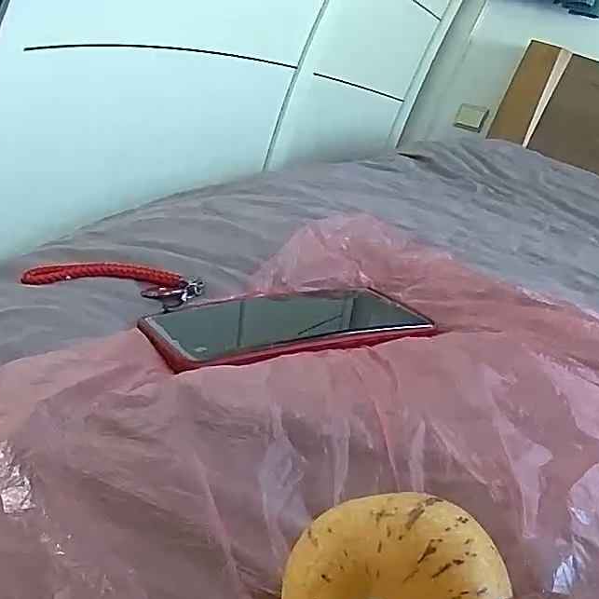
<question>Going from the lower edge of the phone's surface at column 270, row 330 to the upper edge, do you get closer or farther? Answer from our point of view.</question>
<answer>Farther</answer>
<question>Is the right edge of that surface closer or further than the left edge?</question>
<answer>Further</answer>
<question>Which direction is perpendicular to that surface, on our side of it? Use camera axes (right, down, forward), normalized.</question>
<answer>[0.16, -0.93, -0.33]</answer>
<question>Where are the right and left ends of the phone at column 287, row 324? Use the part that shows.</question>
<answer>column 437, row 316 and column 139, row 348</answer>
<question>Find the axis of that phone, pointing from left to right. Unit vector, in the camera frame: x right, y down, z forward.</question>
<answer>[0.87, -0.02, 0.49]</answer>
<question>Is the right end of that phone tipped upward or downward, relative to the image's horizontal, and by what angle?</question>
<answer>Upward by 6°</answer>
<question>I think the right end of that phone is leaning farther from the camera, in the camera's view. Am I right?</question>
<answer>Yes</answer>
